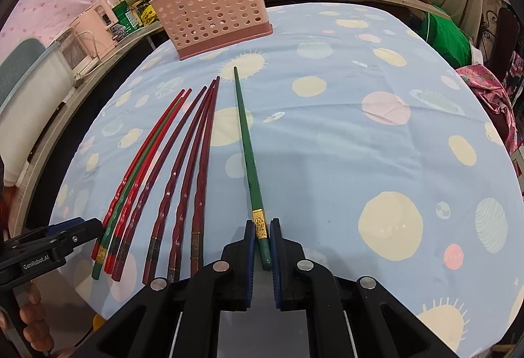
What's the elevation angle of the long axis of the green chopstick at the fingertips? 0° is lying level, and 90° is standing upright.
1°.
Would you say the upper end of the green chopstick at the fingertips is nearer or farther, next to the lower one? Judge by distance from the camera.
Farther.
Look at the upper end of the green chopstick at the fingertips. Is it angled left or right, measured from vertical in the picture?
Left.
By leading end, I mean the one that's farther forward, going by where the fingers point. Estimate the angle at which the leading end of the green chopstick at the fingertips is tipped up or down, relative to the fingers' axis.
42° up.
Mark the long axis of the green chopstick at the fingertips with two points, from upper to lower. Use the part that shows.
(235, 66) and (268, 271)
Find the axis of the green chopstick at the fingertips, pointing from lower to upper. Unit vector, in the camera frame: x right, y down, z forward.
(-0.16, -0.83, 0.53)
